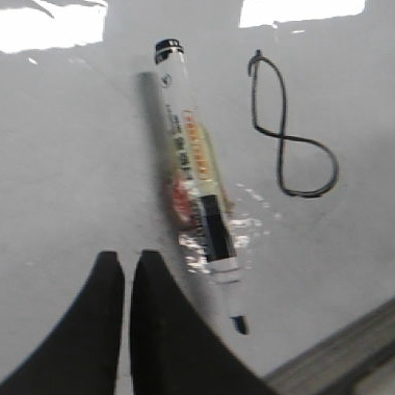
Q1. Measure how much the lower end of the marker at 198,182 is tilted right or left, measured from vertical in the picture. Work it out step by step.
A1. Ends: lower 239,334; upper 161,40
Result: Right by 15 deg.

